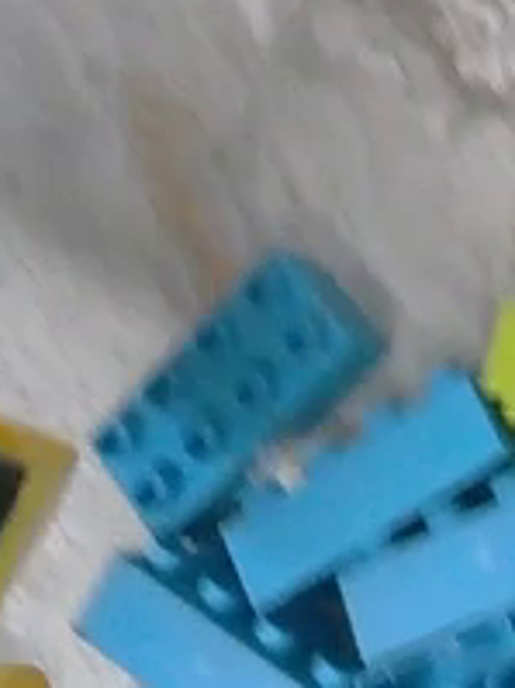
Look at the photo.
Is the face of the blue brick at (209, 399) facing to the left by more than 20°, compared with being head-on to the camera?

Yes.

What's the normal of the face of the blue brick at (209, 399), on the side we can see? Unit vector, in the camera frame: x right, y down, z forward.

x=-0.50, y=-0.12, z=-0.86

